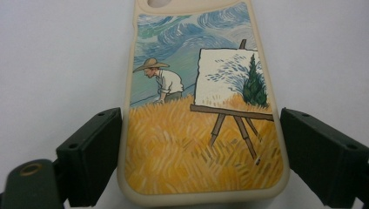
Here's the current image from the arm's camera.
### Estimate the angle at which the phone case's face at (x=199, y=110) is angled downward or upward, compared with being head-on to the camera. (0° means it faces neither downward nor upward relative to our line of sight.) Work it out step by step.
Normal (right, down, forward): [-0.04, -0.40, -0.92]
Result: upward by 22°

